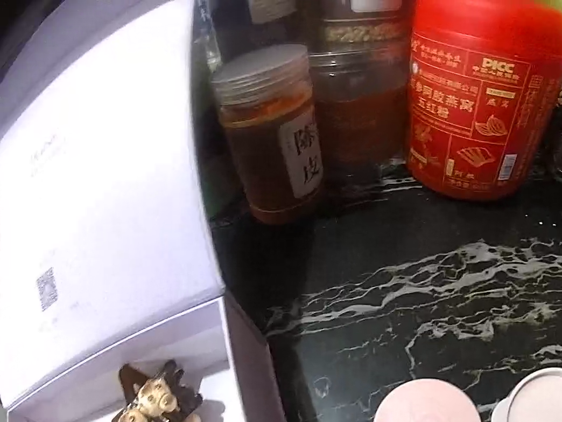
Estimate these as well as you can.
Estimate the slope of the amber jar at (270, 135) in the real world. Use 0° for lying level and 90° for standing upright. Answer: 86 degrees
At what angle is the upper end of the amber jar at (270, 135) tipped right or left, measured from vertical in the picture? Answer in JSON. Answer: {"direction": "left", "degrees": 12}
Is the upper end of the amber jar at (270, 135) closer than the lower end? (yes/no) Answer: yes
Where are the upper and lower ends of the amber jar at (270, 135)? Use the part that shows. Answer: (255, 50) and (291, 221)
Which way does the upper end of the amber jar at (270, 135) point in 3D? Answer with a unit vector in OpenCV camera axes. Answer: [-0.25, -0.75, -0.61]
